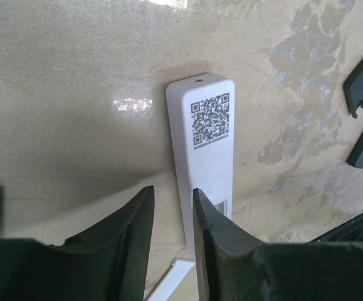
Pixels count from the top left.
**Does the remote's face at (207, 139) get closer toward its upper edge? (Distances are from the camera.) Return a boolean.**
true

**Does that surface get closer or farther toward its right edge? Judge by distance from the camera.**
farther

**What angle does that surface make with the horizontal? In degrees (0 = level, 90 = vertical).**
0 deg

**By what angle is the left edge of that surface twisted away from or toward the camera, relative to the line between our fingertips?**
toward by 30 deg

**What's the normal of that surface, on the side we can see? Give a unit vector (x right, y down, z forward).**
x=0.50, y=0.43, z=-0.75

